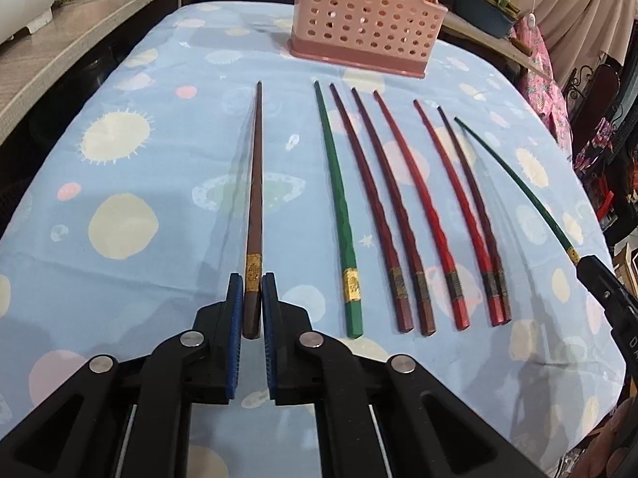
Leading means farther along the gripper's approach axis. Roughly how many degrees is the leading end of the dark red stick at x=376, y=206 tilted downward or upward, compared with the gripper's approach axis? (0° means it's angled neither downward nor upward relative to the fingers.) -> upward by 39 deg
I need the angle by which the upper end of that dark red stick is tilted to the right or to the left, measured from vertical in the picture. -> to the left by 17 deg
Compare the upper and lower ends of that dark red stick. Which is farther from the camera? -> the upper end
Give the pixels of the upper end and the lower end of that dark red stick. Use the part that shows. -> x=331, y=84 and x=406, y=332
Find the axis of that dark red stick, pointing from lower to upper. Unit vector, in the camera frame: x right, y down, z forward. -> [-0.14, -0.87, 0.47]
